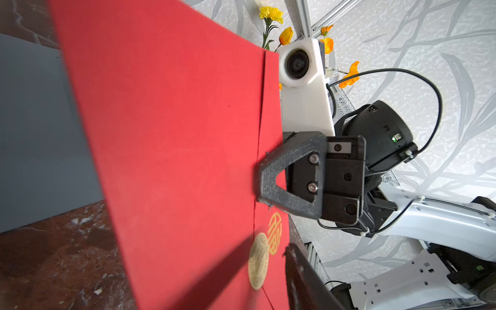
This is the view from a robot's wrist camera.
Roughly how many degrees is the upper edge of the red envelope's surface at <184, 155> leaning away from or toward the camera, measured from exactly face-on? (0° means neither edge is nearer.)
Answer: Toward the camera by 5°.
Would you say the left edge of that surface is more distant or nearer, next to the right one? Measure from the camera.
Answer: Nearer.
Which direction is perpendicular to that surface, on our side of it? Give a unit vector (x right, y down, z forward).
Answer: [0.83, 0.07, -0.55]
